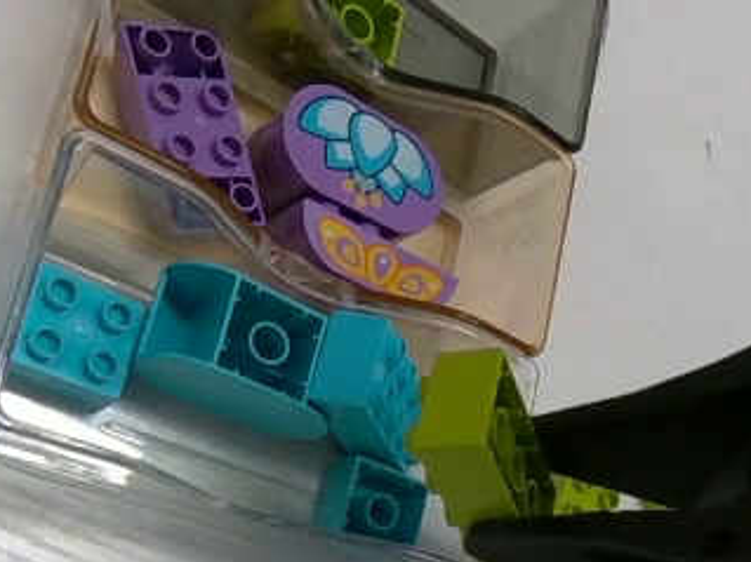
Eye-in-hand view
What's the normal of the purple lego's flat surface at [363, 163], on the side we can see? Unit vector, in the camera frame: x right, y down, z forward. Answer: [0.51, -0.24, -0.83]
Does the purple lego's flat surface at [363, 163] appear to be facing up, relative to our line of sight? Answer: Yes.
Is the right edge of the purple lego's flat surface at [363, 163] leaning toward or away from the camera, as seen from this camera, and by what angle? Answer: 32° away.
